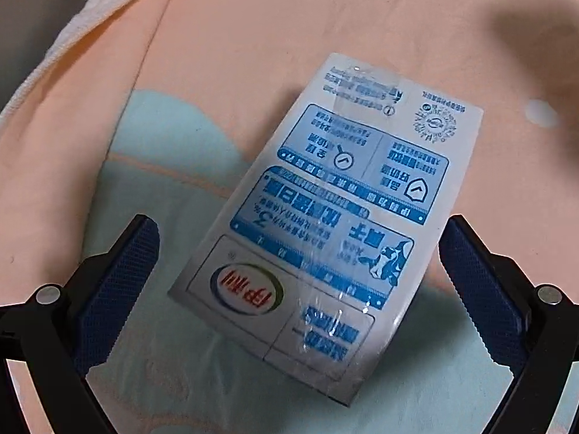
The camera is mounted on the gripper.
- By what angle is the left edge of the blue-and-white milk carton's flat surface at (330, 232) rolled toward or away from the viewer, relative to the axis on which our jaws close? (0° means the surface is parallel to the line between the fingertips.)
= 7 degrees away
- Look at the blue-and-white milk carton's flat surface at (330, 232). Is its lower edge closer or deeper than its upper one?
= closer
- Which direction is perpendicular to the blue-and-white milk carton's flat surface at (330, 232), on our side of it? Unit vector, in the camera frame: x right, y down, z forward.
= x=-0.14, y=-0.26, z=-0.95
